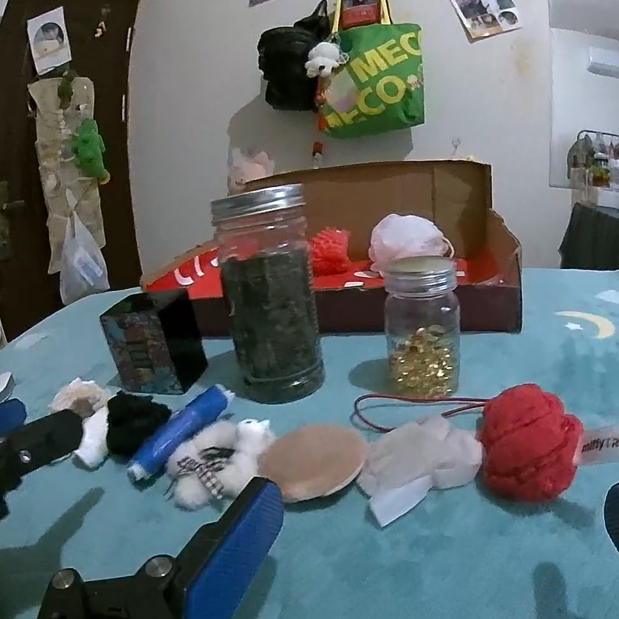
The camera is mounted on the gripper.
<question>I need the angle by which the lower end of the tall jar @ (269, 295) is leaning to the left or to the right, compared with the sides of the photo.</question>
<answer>9 degrees to the right.</answer>
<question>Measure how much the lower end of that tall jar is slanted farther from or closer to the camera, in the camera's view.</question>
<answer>15 degrees farther from the camera.</answer>
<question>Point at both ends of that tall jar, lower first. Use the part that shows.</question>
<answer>(289, 401) and (257, 188)</answer>
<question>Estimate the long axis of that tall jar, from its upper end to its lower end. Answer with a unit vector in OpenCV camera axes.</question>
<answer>x=0.14, y=0.95, z=0.29</answer>
